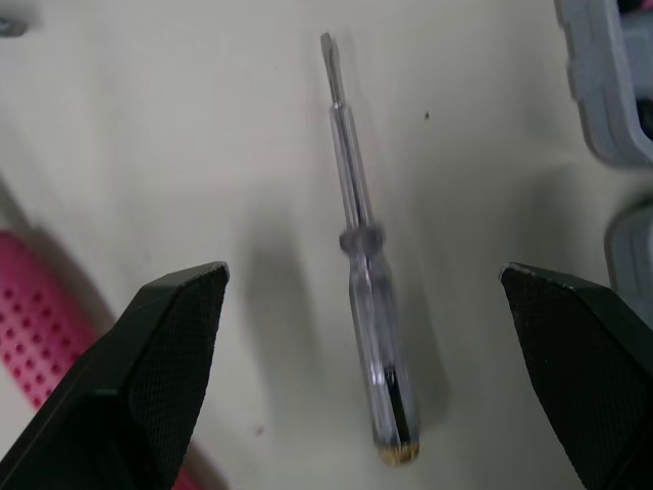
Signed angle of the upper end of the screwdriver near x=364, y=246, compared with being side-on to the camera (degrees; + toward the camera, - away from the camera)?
-1
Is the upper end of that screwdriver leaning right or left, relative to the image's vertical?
left
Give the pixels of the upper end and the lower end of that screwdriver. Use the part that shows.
x=326, y=33 and x=401, y=464
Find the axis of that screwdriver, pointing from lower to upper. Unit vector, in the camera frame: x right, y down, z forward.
x=-0.17, y=-0.99, z=0.03
